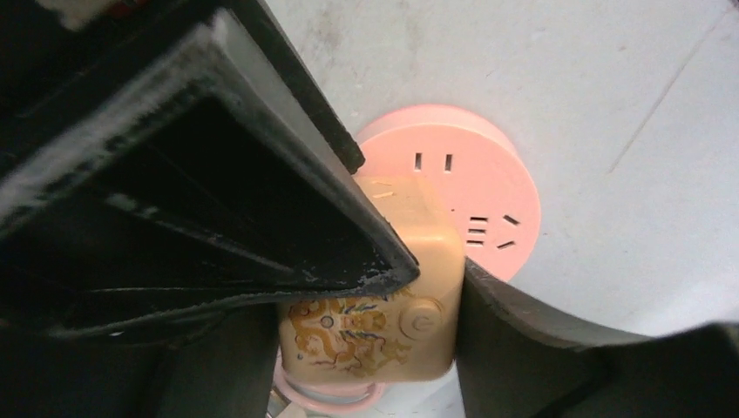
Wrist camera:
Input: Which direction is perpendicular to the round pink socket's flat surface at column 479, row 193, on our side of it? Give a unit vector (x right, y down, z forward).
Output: x=-0.04, y=0.46, z=-0.89
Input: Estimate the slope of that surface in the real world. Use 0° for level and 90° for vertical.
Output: 5°.
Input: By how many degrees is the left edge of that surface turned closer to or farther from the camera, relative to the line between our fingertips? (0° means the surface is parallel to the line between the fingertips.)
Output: 2° farther.
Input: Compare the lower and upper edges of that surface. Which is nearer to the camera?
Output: Upper.
